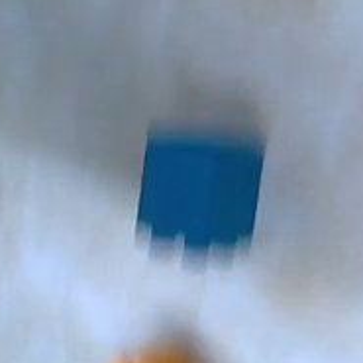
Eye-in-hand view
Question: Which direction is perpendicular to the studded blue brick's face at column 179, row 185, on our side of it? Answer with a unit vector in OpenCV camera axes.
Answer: x=-0.62, y=0.00, z=-0.79

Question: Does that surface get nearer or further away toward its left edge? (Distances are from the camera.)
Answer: Further away

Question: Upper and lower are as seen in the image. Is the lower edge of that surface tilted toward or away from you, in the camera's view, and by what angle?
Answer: 0°

